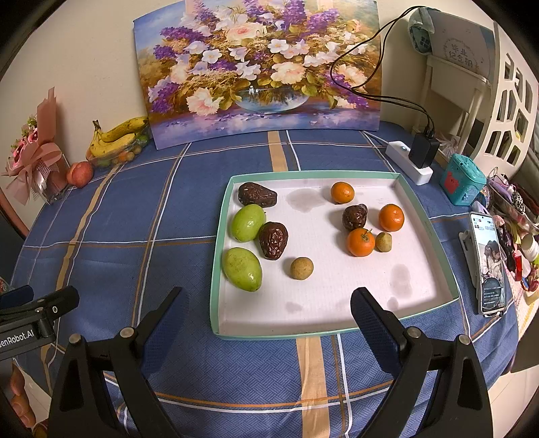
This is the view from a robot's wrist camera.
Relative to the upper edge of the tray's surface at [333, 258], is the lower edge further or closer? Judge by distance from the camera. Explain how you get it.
Normal (right, down, forward): (-0.06, -0.64, -0.77)
Result: Closer
